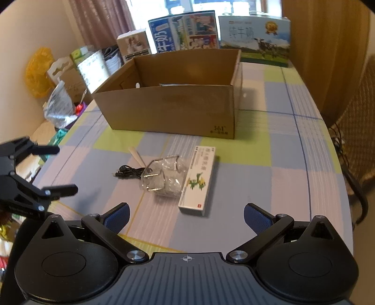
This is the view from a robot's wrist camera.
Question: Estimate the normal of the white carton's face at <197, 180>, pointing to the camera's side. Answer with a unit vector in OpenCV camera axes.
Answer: [-0.16, -0.66, -0.73]

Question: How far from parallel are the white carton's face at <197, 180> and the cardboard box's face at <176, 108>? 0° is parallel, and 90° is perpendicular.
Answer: 87°

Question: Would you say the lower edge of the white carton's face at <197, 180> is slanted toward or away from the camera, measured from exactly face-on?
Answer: toward

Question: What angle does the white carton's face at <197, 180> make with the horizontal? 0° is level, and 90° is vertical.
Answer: 1°

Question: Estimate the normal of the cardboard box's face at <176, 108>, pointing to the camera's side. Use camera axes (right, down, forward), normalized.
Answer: [-0.29, 0.77, -0.56]

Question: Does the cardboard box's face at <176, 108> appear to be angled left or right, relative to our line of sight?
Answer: left

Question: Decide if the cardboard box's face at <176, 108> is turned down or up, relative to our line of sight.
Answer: down

